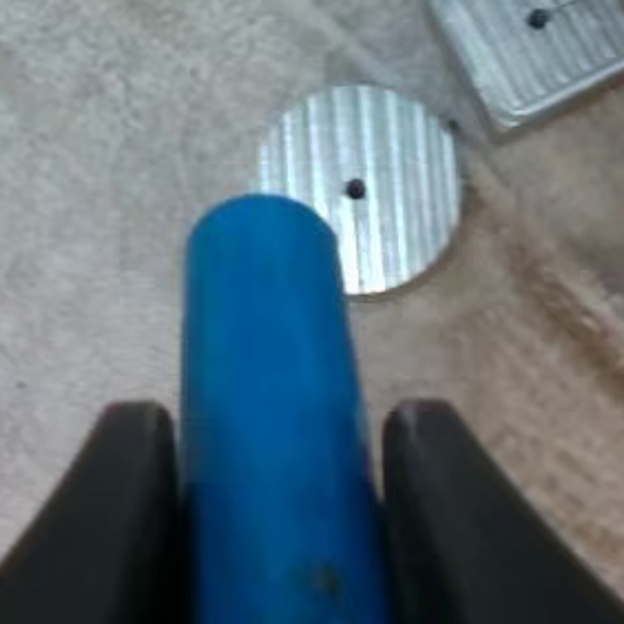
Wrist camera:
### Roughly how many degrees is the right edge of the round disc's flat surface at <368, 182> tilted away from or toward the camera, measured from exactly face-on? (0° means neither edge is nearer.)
toward by 3 degrees

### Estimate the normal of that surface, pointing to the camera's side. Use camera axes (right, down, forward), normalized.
[-0.10, -0.05, -0.99]

